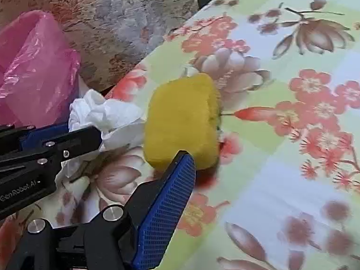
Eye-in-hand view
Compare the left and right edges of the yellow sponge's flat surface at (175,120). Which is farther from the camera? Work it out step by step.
Normal (right, down, forward): (-0.47, -0.51, -0.72)
Result: the left edge
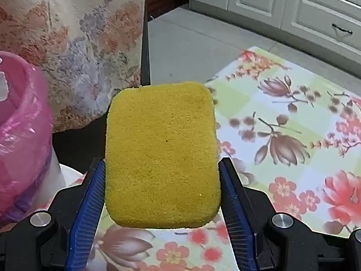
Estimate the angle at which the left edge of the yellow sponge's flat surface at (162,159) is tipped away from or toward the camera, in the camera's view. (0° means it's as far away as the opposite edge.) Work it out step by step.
Normal (right, down, forward): (-0.07, -0.43, -0.90)
Result: away from the camera by 8 degrees
